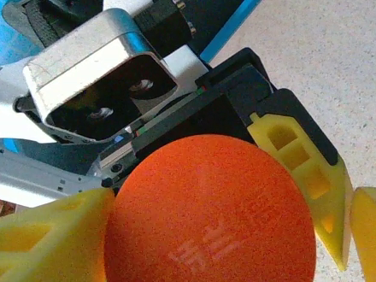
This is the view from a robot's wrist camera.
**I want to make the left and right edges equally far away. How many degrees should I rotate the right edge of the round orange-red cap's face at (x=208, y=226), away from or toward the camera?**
Turn it 5° away from the camera

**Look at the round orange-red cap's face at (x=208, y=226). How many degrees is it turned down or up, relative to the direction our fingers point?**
45° up

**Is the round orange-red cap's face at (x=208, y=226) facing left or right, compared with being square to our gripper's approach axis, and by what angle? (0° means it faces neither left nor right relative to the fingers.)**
1° left

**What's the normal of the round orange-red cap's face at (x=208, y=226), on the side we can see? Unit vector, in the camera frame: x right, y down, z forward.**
x=-0.14, y=-0.15, z=-0.98

